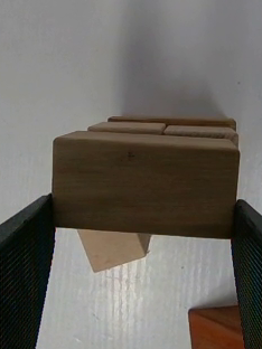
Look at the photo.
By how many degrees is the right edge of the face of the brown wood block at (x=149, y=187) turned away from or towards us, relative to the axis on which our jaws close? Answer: 2 degrees towards
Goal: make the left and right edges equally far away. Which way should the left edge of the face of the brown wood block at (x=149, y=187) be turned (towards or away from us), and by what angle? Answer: Turn it 4 degrees towards us
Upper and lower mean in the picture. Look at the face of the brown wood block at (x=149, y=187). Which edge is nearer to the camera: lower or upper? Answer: Upper
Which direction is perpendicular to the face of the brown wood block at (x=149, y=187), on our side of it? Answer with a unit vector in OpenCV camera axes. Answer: [-0.12, 0.13, -0.99]
